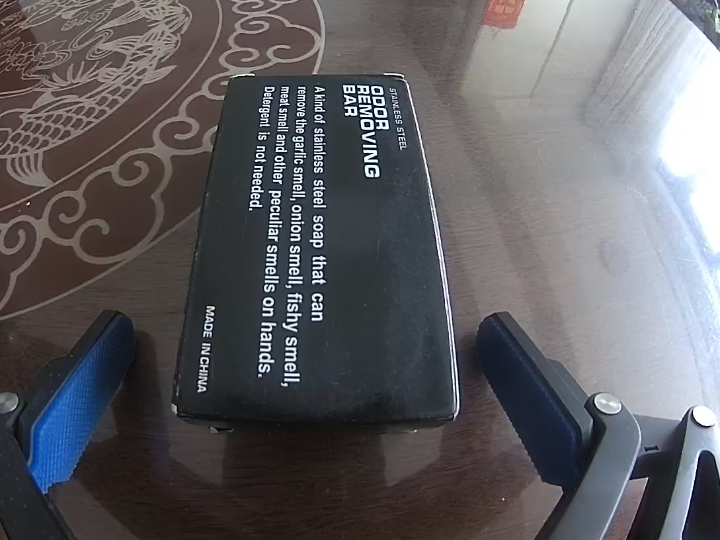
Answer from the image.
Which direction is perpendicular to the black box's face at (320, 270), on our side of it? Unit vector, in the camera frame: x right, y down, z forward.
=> (0.12, -0.42, -0.90)
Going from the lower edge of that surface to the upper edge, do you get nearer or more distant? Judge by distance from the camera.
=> more distant
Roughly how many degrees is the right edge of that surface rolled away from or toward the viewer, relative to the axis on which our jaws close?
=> 0°
